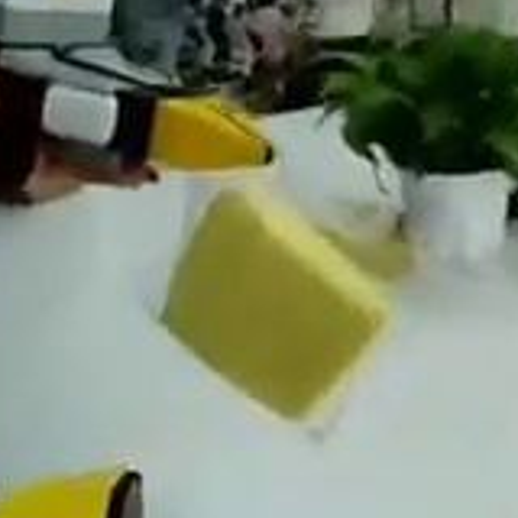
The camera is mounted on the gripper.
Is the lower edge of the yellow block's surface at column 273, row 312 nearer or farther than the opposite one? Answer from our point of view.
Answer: farther
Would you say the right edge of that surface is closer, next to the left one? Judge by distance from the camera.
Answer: yes
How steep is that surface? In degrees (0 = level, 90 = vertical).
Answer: 74°
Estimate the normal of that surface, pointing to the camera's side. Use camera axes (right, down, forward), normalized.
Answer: x=-0.41, y=0.12, z=-0.90
